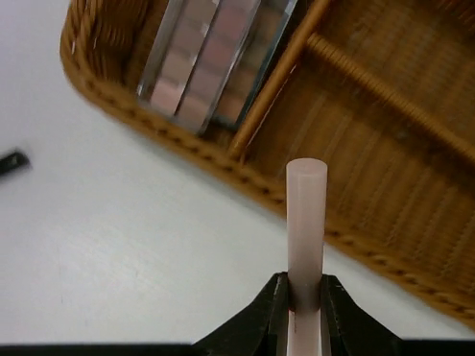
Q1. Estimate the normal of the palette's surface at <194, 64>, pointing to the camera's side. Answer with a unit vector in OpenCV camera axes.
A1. [-0.12, 0.15, -0.98]

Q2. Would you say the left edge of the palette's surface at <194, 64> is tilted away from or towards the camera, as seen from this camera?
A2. Away from the camera

